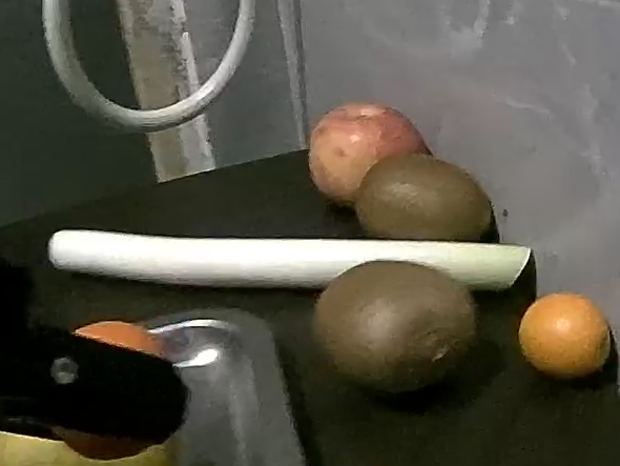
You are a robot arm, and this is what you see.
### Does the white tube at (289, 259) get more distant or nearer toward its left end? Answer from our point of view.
more distant

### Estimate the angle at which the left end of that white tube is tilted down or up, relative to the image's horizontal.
0 degrees

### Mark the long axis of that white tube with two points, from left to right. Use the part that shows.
(48, 264) and (530, 260)

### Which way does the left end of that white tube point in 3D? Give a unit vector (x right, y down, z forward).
x=-0.95, y=0.01, z=0.31

